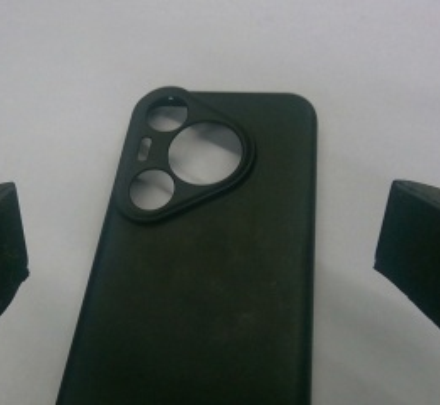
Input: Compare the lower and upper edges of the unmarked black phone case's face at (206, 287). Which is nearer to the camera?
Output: Lower.
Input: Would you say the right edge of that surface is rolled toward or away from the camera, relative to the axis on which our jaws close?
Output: Toward.
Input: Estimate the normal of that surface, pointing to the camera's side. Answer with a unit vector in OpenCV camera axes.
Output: x=-0.06, y=-0.42, z=-0.90
